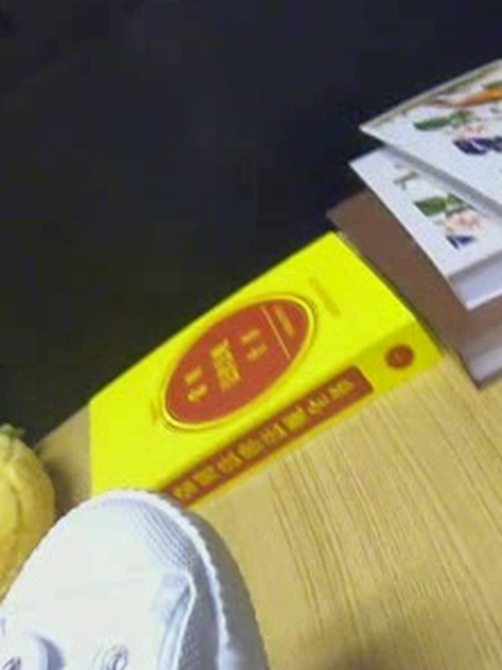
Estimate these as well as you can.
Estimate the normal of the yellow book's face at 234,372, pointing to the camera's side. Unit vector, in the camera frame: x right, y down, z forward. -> x=-0.59, y=-0.67, z=-0.46
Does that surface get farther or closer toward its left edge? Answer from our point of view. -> Farther
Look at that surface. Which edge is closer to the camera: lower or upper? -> Lower
